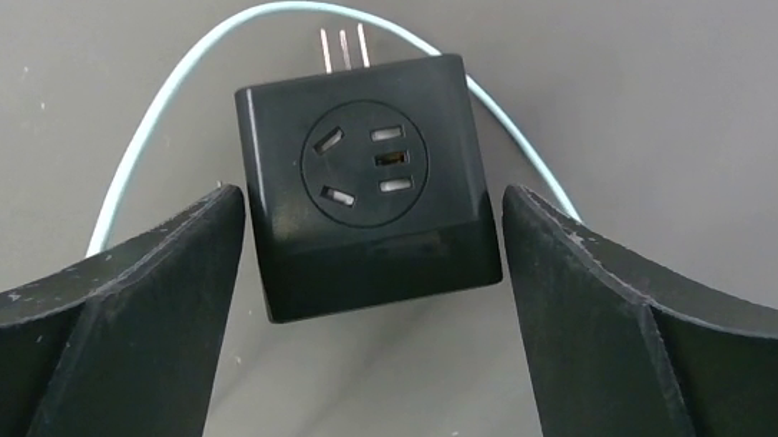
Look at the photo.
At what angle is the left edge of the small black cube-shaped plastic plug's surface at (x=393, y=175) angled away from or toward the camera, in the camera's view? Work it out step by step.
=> Normal (right, down, forward): (0.04, 0.02, -1.00)
Result: 3 degrees toward the camera
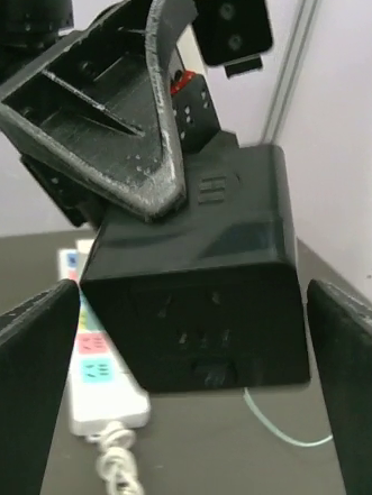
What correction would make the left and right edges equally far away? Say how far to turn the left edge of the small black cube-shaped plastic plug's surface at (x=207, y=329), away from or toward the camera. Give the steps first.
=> Normal (right, down, forward): (-0.13, 0.64, -0.76)
Result: turn it 8 degrees toward the camera
